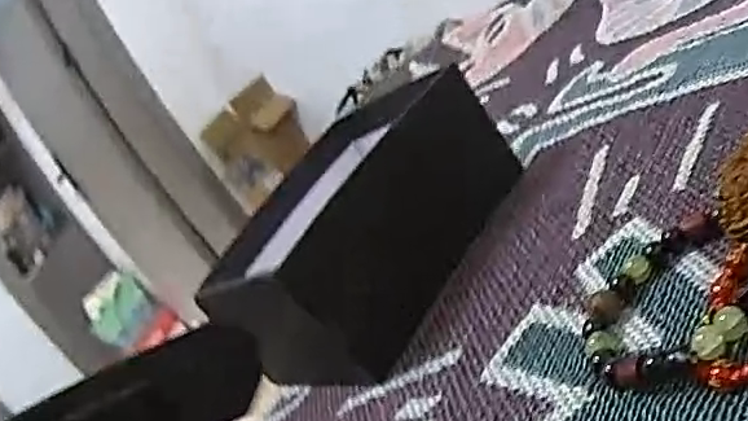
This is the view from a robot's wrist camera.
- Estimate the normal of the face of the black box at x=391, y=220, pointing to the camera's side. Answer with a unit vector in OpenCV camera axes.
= (0.52, -0.15, -0.84)
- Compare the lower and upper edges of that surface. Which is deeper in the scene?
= the upper edge
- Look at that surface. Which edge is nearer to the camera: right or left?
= the left edge
